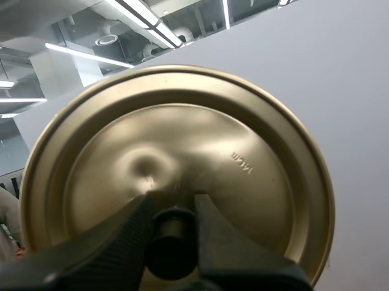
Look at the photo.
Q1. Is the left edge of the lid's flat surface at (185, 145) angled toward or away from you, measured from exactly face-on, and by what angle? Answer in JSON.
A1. {"direction": "away", "degrees": 4}

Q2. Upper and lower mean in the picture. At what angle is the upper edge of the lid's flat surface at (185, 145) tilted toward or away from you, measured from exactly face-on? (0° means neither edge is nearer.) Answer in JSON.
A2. {"direction": "toward", "degrees": 3}

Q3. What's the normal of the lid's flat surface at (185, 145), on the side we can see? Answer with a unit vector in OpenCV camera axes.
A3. x=-0.04, y=0.06, z=-1.00

